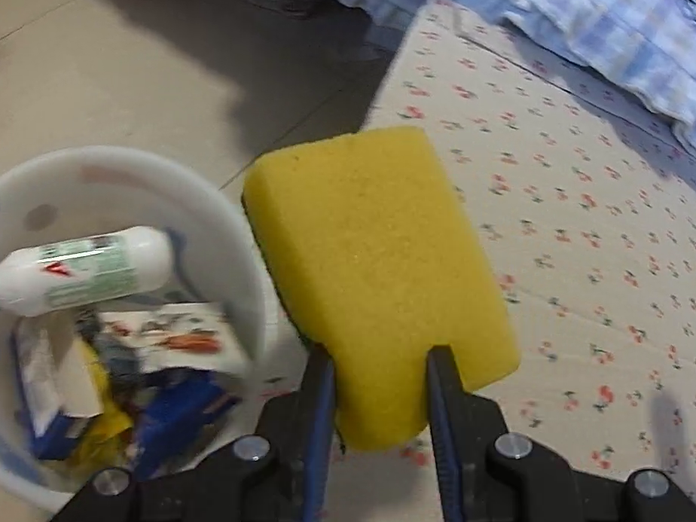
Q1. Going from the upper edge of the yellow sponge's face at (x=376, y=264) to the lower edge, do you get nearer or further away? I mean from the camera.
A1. Nearer

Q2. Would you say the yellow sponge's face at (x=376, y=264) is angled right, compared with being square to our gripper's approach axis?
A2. Yes

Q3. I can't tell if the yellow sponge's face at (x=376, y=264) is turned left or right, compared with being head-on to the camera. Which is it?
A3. Right

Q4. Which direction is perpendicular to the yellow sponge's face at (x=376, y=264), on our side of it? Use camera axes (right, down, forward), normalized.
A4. (0.33, -0.30, -0.89)

